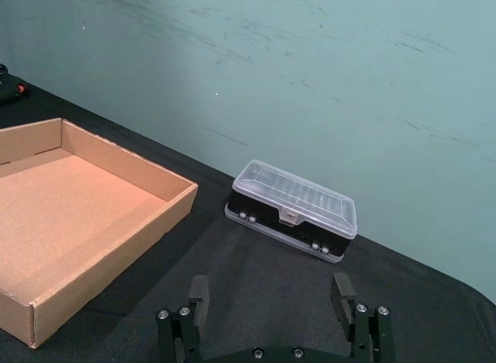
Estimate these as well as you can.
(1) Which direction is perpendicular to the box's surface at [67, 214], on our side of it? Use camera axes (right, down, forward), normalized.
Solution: (0.31, -0.84, -0.45)
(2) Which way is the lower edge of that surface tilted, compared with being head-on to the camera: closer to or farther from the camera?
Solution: closer
